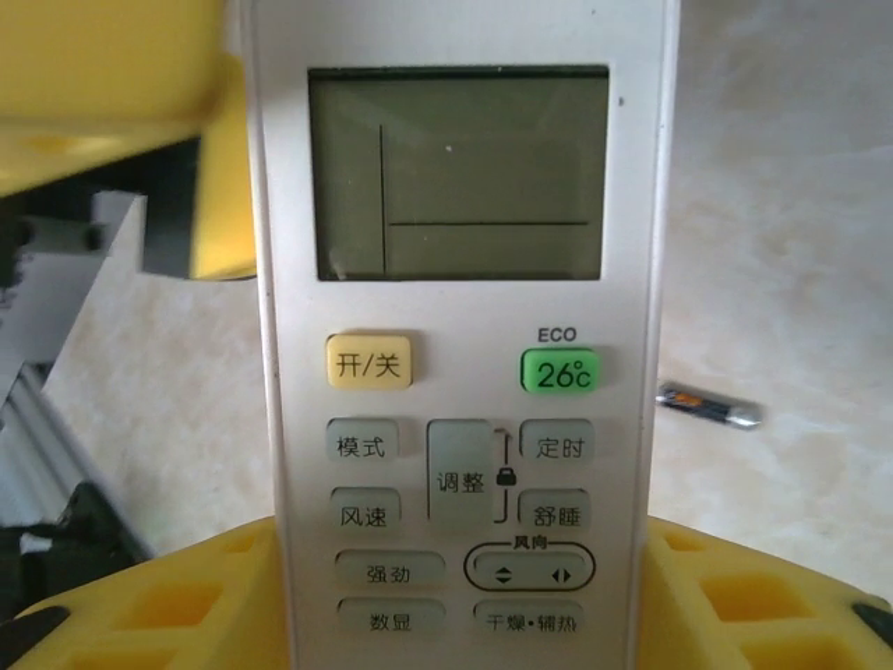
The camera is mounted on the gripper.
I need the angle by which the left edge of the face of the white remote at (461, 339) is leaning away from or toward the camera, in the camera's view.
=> away by 1°
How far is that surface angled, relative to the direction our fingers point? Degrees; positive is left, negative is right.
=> 2
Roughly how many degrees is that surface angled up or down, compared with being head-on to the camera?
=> down by 10°
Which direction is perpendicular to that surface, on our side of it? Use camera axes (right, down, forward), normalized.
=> x=-0.04, y=0.16, z=-0.99
